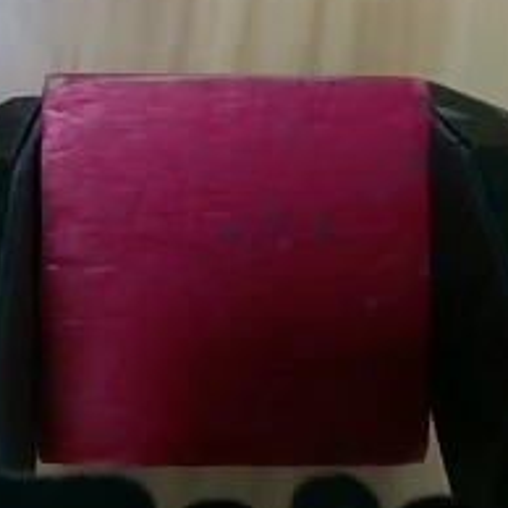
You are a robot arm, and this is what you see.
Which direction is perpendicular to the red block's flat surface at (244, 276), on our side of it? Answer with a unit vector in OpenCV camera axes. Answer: x=0.12, y=0.12, z=-0.99
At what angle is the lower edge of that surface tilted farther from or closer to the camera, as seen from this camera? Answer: farther from the camera by 8 degrees
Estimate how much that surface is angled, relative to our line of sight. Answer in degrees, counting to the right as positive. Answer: 6
